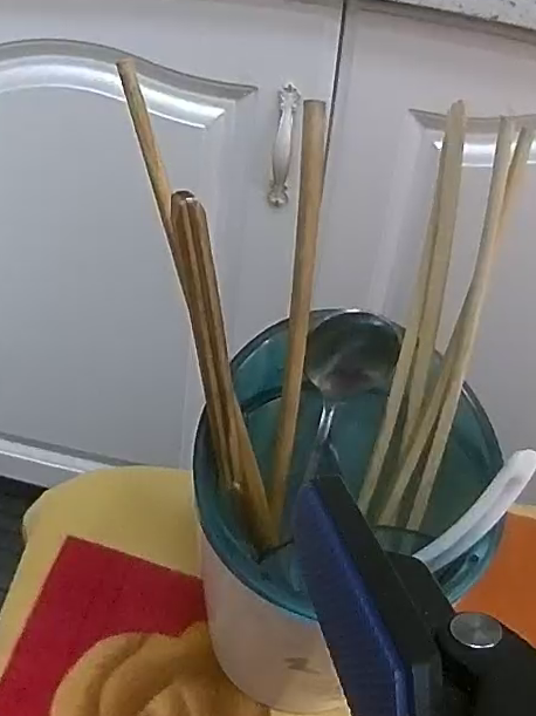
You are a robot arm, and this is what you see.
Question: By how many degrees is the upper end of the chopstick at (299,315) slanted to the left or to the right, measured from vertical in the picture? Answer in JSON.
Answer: {"direction": "right", "degrees": 6}

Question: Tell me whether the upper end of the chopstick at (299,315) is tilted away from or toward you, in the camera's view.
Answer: toward

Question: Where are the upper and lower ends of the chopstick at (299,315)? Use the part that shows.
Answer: (316,100) and (272,530)

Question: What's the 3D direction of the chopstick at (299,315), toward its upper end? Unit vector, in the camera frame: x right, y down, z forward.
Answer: (0.10, -0.97, -0.20)

